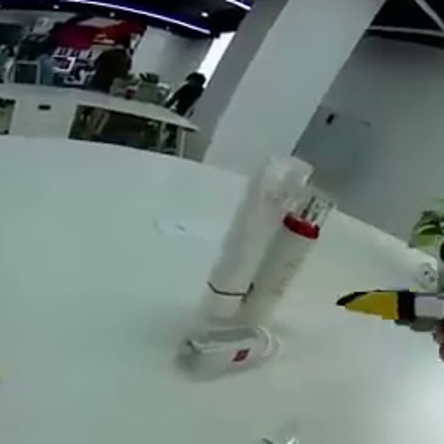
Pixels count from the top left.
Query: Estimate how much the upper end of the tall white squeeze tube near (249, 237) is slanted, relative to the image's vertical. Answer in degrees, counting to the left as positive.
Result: -25
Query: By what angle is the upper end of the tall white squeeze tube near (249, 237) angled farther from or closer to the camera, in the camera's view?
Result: 18° closer to the camera.
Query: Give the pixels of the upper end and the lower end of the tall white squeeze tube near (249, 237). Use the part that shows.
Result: (289, 155) and (212, 321)
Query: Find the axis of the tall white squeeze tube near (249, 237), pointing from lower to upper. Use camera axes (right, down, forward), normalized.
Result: (0.36, -0.89, -0.28)
